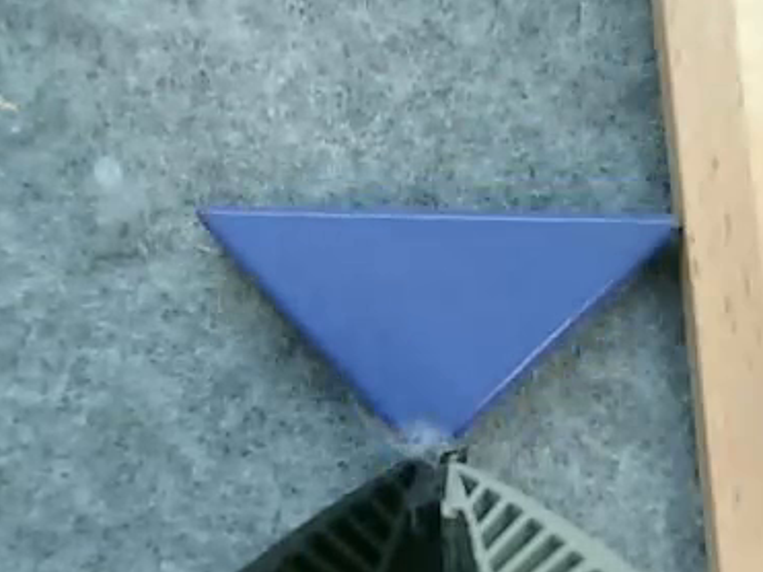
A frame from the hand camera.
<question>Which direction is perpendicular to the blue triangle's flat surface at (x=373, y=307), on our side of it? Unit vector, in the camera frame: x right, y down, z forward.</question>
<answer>(0.03, -0.13, -0.99)</answer>
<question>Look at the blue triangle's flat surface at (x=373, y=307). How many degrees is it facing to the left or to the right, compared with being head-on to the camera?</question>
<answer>to the right by 1 degree</answer>
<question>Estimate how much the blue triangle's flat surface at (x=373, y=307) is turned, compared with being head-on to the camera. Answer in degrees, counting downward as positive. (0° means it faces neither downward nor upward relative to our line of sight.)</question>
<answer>-6</answer>
